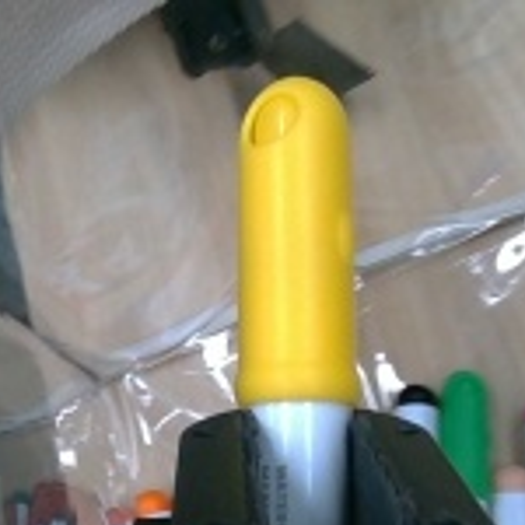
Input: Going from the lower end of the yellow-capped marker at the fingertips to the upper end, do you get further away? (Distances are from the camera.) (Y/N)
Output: Y
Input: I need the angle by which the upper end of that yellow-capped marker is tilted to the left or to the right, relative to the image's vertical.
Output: to the left by 1°
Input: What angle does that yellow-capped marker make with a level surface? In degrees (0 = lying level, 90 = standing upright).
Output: 1°
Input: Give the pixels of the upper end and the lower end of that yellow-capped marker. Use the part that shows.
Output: x=296, y=77 and x=302, y=405
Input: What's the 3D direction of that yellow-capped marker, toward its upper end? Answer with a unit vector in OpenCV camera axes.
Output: x=-0.01, y=-0.93, z=0.37
